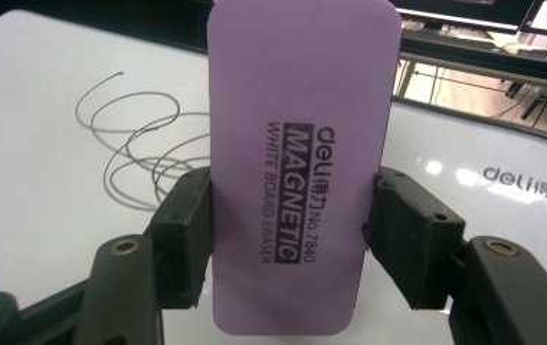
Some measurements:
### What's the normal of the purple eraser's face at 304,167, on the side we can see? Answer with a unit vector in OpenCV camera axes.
[0.00, 0.25, -0.97]

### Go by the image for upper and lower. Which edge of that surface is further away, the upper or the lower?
lower

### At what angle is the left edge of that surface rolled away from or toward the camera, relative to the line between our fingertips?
away by 2°

